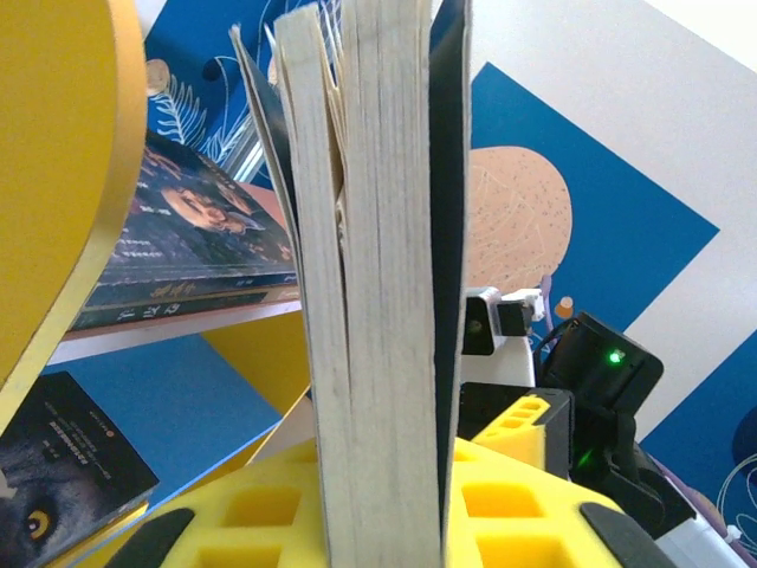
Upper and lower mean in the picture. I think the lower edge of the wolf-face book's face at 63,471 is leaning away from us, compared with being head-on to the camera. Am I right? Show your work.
Normal (right, down, forward): x=0.64, y=-0.74, z=-0.23
Result: No
